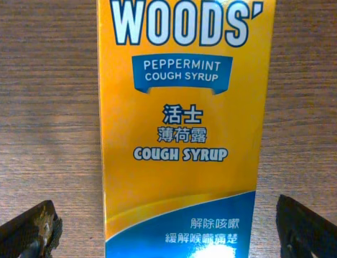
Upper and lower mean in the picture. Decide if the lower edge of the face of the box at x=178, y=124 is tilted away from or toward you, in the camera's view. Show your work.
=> Normal (right, down, forward): x=0.06, y=0.19, z=-0.98
Result: away
